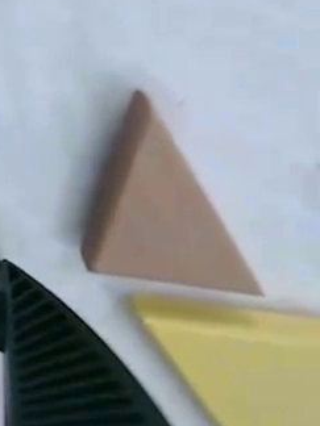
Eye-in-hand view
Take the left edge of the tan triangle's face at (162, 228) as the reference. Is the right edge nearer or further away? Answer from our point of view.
Further away
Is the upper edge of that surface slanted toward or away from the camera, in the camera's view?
Toward the camera
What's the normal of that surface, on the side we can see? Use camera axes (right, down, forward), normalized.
x=0.25, y=0.47, z=-0.84
